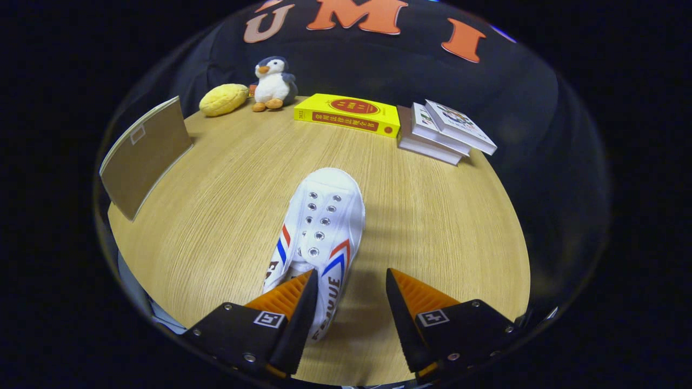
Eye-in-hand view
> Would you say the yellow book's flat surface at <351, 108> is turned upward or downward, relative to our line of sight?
up
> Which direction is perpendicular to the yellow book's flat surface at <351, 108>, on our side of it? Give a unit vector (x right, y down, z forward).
x=0.12, y=-0.60, z=-0.79
